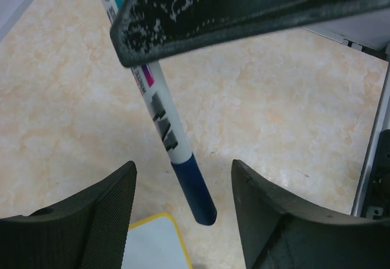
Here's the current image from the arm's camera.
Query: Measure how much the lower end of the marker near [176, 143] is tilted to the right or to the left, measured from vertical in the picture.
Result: right by 23 deg
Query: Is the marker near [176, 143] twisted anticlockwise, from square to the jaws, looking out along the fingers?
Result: yes
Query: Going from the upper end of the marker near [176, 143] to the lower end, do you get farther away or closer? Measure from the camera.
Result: farther away
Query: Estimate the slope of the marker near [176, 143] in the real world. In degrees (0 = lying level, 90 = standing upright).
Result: 40 deg
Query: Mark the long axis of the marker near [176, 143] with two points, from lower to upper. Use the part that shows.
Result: [211, 224] and [142, 63]
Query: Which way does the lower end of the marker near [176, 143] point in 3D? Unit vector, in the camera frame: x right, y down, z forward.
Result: x=0.31, y=0.83, z=0.46
